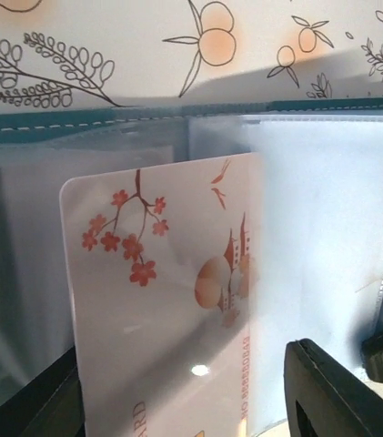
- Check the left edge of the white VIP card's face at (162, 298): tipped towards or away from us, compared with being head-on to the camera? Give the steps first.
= Normal (right, down, forward): (0.57, 0.21, -0.79)
Result: towards us
